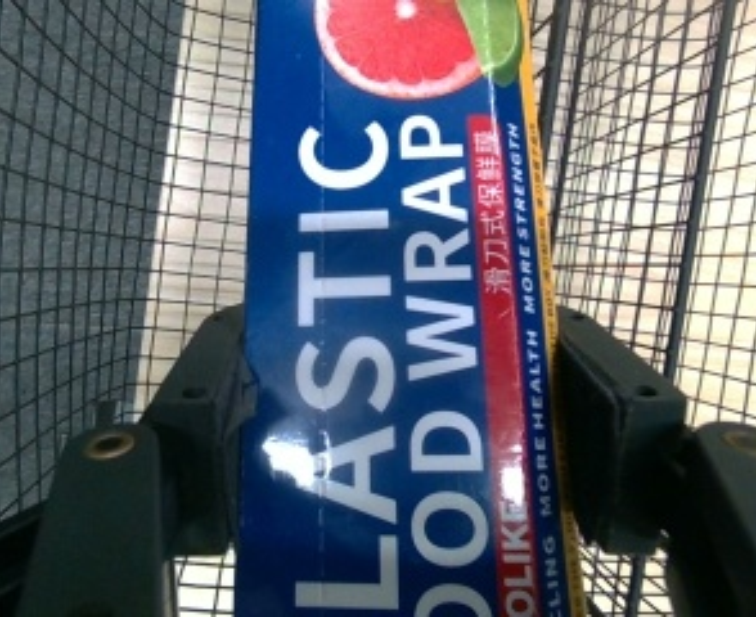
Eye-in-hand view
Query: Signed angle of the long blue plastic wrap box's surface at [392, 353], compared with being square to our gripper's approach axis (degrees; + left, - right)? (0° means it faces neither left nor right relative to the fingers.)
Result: 6
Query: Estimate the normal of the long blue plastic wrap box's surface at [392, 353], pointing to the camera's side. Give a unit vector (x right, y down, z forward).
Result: x=-0.02, y=-0.20, z=-0.98
